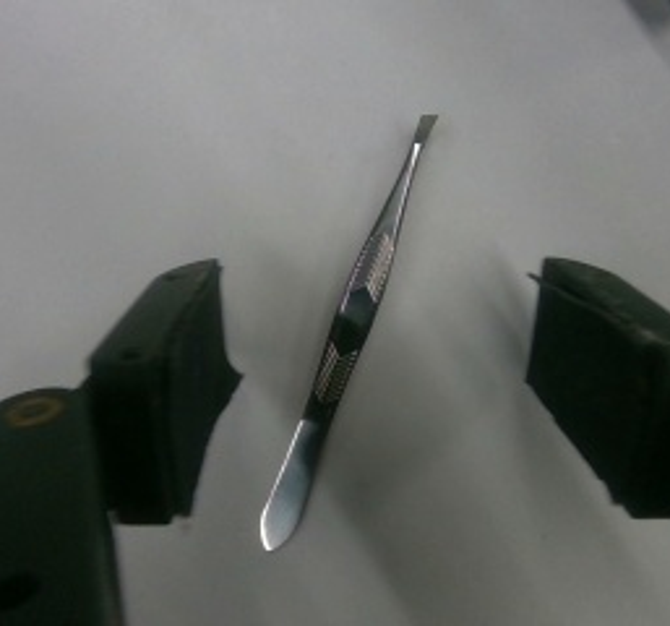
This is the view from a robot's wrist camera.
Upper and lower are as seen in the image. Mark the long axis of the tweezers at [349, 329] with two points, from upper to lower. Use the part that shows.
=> [429, 113] and [268, 549]
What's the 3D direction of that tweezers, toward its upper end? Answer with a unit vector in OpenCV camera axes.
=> (0.35, -0.94, -0.01)
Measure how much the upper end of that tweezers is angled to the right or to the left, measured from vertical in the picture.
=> 20 deg right.
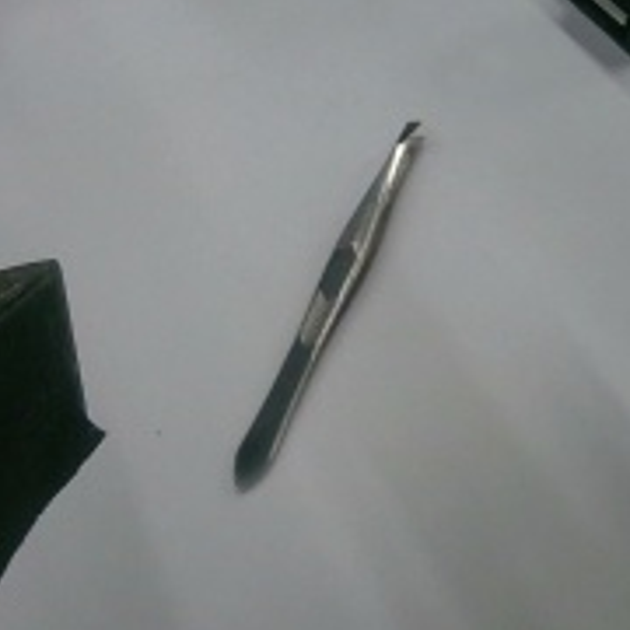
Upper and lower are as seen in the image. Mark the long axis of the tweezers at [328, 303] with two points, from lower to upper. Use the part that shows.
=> [240, 488] and [415, 123]
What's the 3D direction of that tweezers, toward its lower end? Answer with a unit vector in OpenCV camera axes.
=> (-0.41, 0.86, -0.29)
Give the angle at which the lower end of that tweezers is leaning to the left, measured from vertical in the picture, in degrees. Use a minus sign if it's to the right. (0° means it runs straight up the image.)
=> 26
